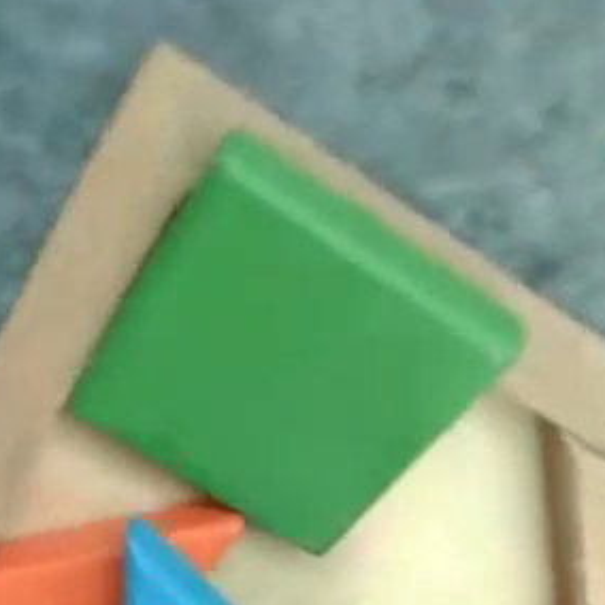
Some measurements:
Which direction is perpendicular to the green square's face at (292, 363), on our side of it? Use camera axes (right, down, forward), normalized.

(-0.05, 0.46, -0.89)

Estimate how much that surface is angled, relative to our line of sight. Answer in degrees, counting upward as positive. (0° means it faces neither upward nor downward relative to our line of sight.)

-31

